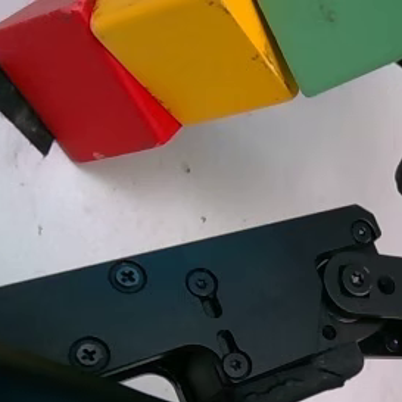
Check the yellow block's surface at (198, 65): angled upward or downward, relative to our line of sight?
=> Downward.
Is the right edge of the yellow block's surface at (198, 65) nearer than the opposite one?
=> Yes.
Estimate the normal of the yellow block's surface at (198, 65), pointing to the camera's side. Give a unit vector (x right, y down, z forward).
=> (-0.31, 0.82, -0.47)
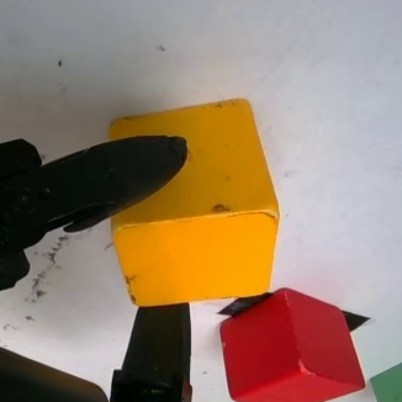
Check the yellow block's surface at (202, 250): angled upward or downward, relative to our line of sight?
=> Downward.
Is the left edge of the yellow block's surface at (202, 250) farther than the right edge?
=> No.
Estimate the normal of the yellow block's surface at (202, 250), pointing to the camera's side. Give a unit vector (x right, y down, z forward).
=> (0.16, 0.70, -0.69)
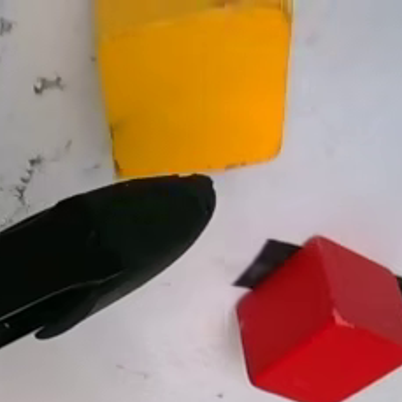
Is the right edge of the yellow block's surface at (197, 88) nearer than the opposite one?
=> No.
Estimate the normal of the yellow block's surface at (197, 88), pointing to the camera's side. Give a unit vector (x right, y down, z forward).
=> (0.13, 0.65, -0.75)
